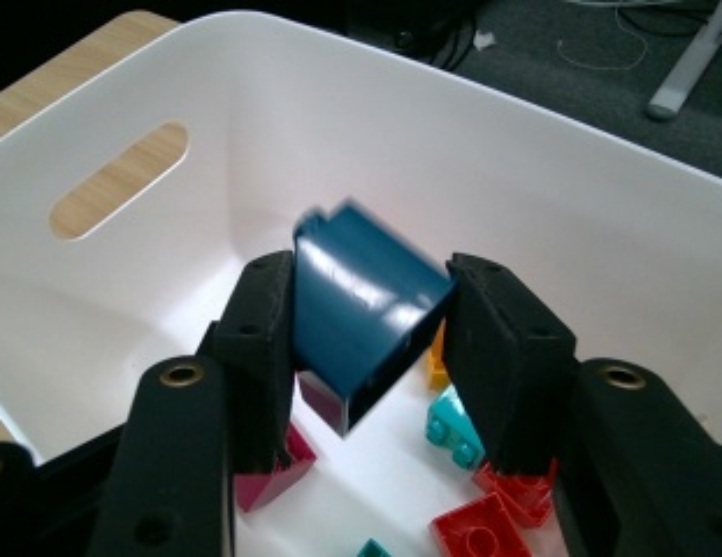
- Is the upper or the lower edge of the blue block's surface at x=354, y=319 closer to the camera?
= lower
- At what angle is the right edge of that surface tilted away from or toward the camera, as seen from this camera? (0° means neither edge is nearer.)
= 6° toward
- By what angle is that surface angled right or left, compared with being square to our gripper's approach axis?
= 11° left
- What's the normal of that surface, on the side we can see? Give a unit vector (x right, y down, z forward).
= x=-0.09, y=-0.39, z=-0.92
